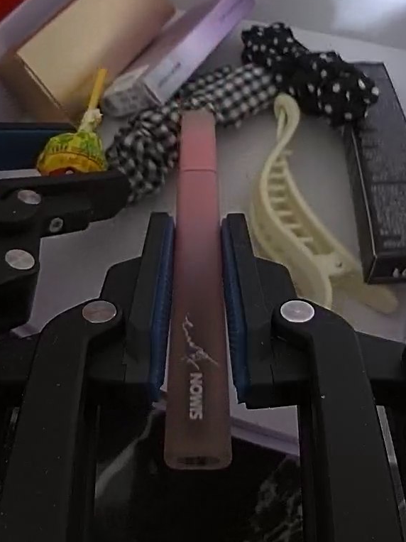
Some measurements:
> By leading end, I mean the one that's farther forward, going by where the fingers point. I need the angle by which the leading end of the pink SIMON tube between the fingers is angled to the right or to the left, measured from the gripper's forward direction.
0°
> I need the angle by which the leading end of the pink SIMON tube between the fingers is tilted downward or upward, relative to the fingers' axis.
23° upward
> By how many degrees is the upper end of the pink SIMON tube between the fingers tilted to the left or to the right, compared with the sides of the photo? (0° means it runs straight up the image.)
0°
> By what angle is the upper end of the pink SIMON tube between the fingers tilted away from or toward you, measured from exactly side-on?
34° away from me
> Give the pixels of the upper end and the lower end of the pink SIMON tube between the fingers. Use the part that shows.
(197,109) and (200,470)
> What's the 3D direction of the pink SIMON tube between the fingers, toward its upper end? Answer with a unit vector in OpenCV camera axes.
(-0.01, -0.86, 0.51)
